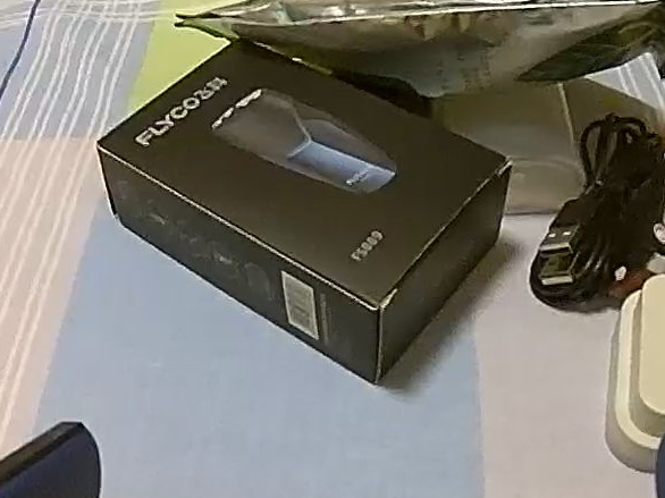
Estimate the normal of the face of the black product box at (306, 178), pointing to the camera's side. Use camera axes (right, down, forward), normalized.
x=-0.05, y=-0.64, z=-0.77
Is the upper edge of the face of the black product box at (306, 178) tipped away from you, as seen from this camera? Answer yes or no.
yes
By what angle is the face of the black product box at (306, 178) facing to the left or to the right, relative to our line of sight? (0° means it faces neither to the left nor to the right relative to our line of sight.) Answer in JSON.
{"direction": "left", "degrees": 6}
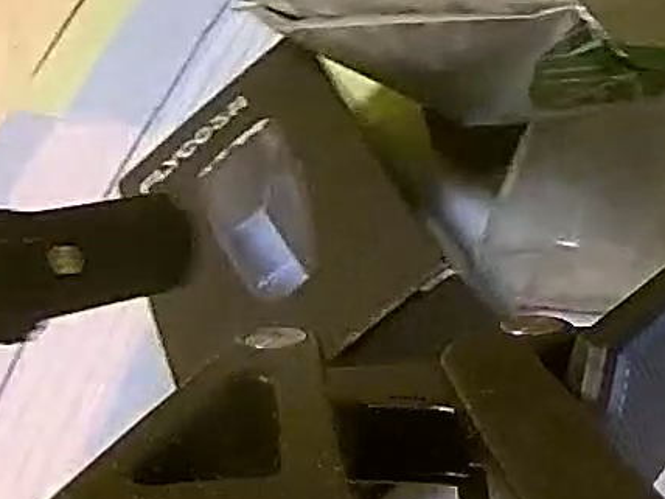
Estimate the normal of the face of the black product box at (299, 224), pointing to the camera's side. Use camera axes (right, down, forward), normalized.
x=-0.58, y=-0.55, z=-0.61
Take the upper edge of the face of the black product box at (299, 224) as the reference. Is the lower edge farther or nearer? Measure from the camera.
nearer
